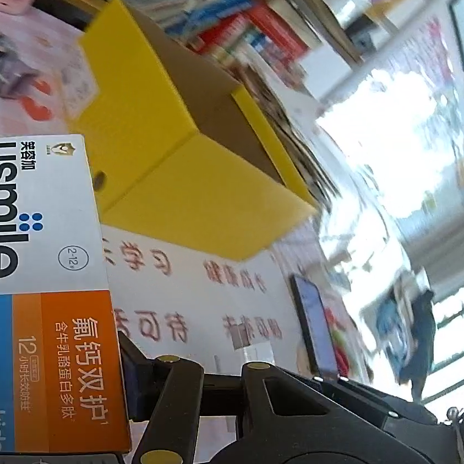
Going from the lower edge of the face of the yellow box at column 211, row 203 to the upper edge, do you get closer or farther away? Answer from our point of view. Closer
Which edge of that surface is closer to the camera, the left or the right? Left
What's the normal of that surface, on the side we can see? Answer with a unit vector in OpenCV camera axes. (0.34, 0.84, -0.41)
